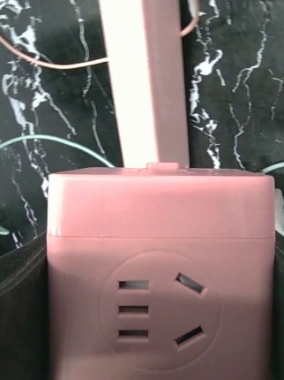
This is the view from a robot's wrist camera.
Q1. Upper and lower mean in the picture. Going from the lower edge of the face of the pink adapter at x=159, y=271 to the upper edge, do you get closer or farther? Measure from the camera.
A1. closer

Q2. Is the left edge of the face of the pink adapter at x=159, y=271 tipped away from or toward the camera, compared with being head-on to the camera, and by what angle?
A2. 0°

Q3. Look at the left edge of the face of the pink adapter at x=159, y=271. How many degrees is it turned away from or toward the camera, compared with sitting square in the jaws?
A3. 0°

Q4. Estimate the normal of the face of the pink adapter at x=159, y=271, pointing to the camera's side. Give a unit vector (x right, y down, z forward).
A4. x=-0.05, y=0.12, z=-0.99

